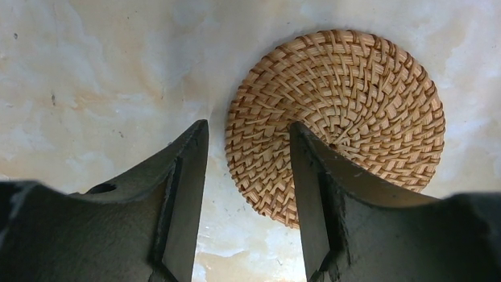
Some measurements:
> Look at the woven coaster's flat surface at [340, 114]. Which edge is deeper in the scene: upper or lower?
lower
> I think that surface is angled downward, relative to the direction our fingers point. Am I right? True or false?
false
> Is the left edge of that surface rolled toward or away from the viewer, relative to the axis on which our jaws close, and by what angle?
away by 1 deg
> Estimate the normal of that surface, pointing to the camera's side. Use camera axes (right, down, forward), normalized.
(-0.03, 0.38, -0.92)
